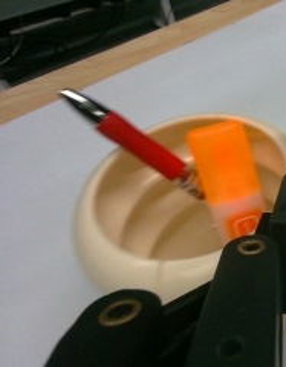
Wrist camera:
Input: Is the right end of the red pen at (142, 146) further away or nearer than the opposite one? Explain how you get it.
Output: Ends: right (207, 191); left (61, 90)
Axis, left to right (right, down, forward): [0.79, 0.55, 0.27]
Result: Further away
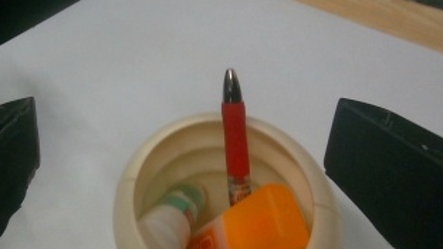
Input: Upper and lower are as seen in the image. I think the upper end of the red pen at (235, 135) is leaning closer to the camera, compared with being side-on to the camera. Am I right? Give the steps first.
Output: Ends: upper (229, 70); lower (240, 204)
Axis, lower to upper (right, down, forward): [-0.07, -0.97, -0.23]
Result: Yes
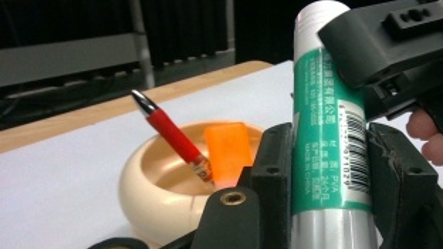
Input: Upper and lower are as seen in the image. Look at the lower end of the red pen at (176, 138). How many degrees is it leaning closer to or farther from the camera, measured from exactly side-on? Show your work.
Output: Ends: lower (215, 182); upper (132, 90)
Axis, upper to lower (right, down, forward): [0.60, 0.76, 0.25]
Result: Farther by 12°
